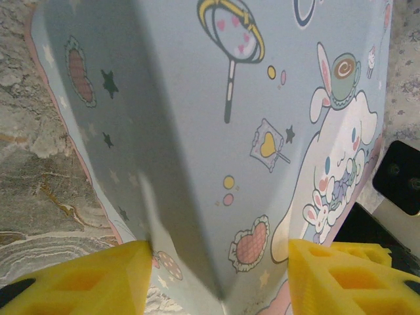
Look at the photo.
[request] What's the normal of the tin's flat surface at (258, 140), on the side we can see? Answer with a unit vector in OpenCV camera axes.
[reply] [0.68, 0.15, -0.72]
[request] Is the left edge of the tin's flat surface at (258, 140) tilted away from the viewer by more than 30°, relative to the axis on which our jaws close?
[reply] no
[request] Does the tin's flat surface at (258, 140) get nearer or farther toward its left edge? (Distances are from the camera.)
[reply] nearer
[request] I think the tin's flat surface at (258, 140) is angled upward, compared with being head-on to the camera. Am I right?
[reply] no
